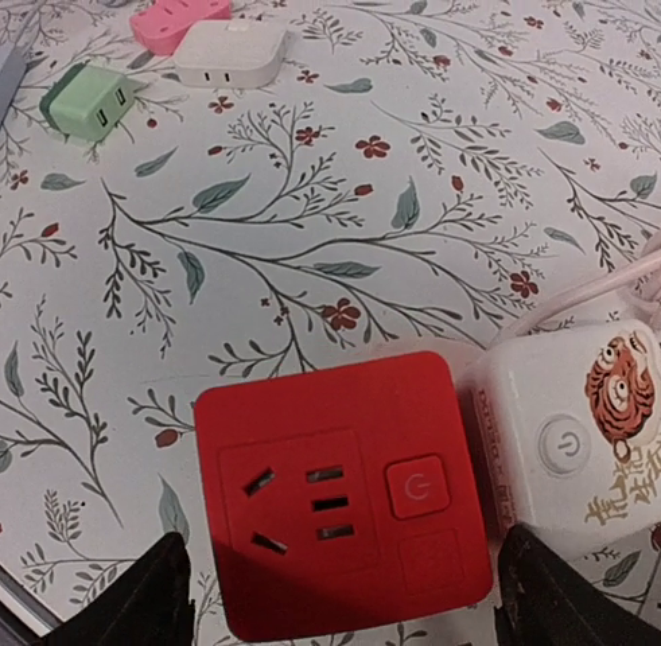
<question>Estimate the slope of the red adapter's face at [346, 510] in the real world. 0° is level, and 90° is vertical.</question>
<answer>2°</answer>
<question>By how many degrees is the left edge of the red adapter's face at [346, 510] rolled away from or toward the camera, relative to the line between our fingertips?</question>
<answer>0°</answer>
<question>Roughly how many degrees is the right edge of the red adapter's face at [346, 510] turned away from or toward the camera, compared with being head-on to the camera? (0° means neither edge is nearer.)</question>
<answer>0°</answer>
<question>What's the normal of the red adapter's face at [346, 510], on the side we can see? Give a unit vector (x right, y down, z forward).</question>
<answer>x=-0.03, y=-0.33, z=-0.94</answer>
